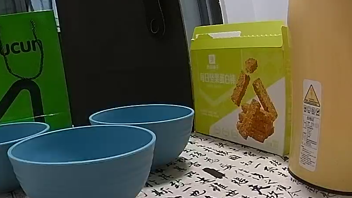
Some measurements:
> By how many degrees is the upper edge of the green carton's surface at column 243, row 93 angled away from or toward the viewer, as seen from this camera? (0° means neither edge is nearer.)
5 degrees toward.
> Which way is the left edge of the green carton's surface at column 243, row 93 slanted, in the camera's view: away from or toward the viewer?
Away.
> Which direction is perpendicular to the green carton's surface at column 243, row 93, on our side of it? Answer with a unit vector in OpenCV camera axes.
x=-0.76, y=0.10, z=-0.64
